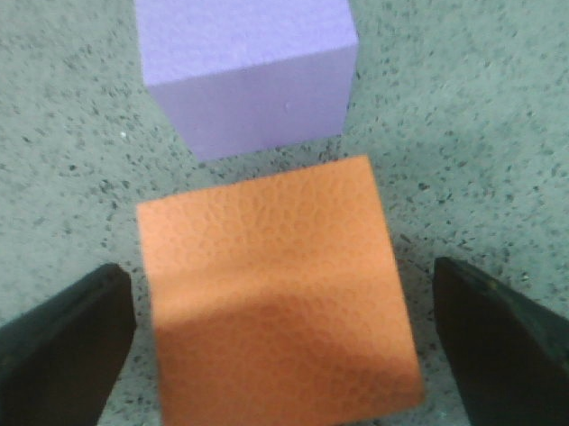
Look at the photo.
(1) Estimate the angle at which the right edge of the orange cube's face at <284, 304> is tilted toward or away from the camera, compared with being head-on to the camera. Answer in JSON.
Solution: {"direction": "toward", "degrees": 4}
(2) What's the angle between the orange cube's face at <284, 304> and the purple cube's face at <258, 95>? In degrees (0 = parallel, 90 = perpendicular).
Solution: 90°
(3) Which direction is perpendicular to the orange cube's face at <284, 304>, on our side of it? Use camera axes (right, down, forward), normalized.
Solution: (-0.08, -0.26, -0.96)
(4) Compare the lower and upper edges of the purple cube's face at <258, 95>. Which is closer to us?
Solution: the upper edge
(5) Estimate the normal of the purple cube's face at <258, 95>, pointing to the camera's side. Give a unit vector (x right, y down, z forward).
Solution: (0.17, 0.95, -0.26)
